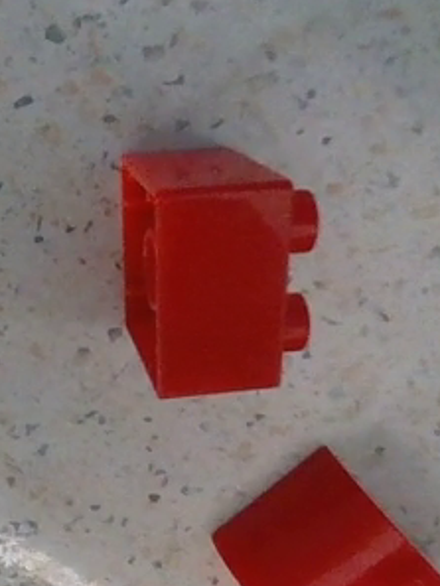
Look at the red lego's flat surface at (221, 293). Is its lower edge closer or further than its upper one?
Further
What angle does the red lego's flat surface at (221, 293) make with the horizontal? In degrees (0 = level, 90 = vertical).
3°
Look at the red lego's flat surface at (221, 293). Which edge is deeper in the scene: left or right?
Right
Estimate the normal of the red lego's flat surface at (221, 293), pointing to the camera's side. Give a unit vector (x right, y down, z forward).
[0.23, 0.34, -0.91]
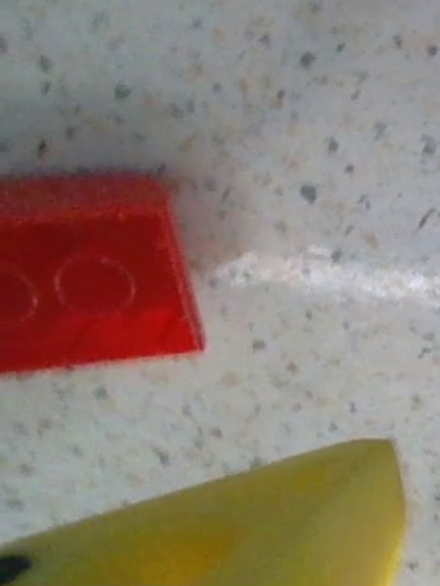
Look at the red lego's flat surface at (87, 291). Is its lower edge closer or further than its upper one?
Further
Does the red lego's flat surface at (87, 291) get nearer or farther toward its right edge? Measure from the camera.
Nearer
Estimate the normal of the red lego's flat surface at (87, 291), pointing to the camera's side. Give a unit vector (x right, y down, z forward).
[-0.17, 0.38, -0.91]
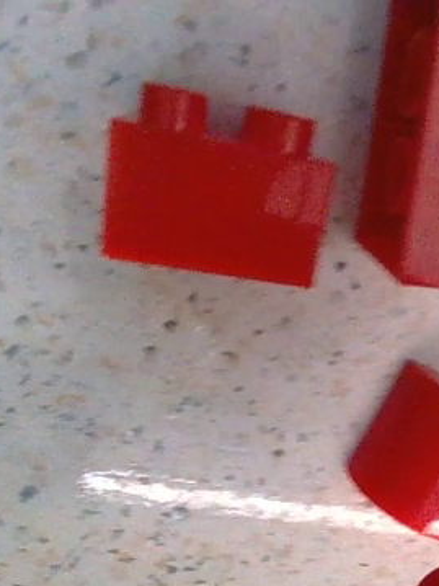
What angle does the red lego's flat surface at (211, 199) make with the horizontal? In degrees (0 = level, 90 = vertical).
2°
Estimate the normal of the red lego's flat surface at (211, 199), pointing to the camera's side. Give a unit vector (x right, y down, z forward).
[0.00, 0.26, -0.96]
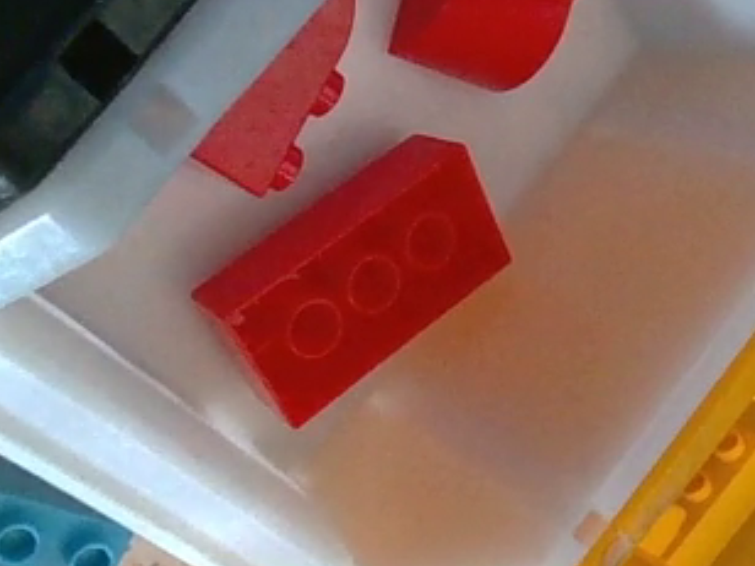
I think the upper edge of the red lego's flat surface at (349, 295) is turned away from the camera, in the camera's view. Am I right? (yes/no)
No
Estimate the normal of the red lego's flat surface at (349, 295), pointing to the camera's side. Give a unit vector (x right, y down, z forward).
[0.44, 0.16, -0.88]
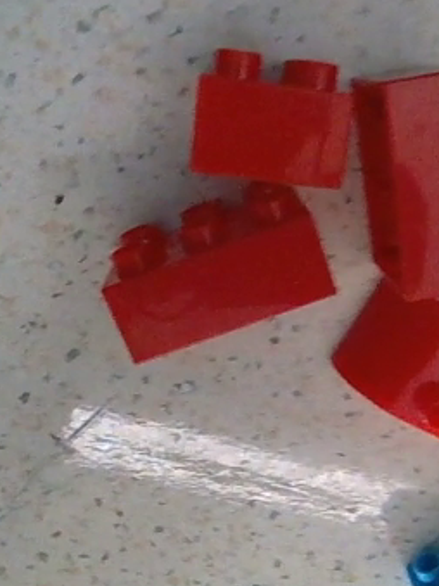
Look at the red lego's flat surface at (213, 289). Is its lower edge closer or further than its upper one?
Further
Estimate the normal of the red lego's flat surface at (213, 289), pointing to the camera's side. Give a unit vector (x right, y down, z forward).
[0.01, 0.32, -0.95]
